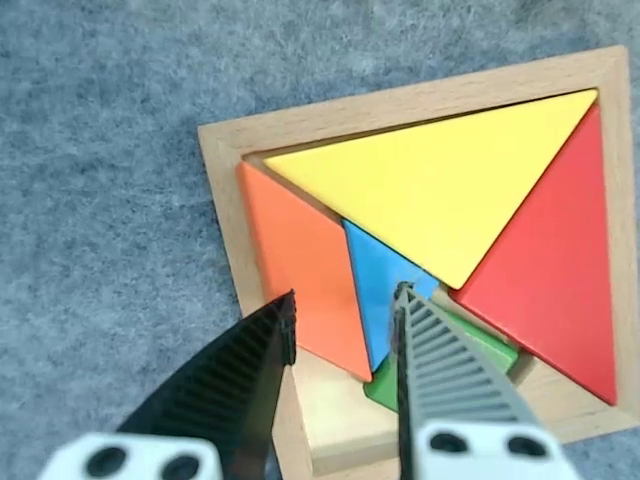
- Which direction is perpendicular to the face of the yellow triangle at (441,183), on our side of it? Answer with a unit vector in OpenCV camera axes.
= [0.08, 0.17, -0.98]
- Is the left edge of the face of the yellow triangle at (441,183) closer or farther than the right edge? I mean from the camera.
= closer
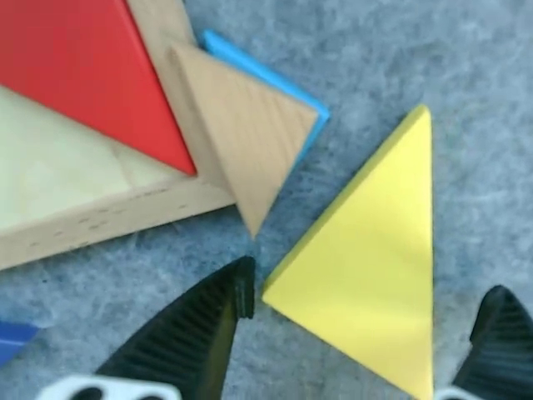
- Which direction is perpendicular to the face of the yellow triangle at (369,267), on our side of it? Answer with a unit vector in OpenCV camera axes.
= [-0.06, 0.37, -0.93]
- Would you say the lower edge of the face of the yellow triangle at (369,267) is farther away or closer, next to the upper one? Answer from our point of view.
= farther away
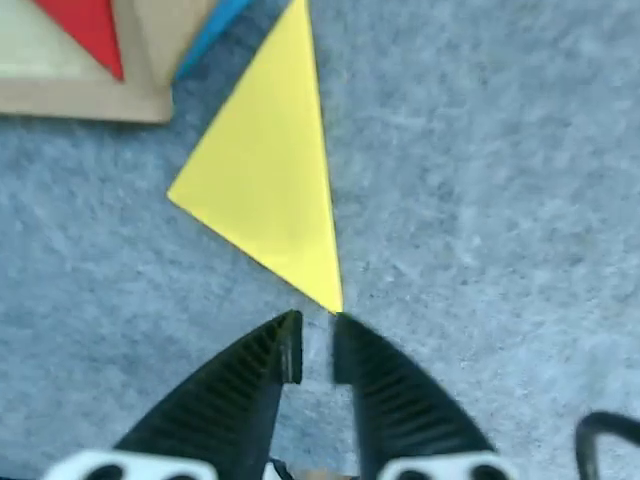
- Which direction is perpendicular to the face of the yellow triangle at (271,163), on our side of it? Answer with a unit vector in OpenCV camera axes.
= [-0.09, 0.47, -0.88]
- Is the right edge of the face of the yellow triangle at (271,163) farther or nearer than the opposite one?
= nearer
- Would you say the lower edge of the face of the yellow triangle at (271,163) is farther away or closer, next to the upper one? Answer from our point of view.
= farther away
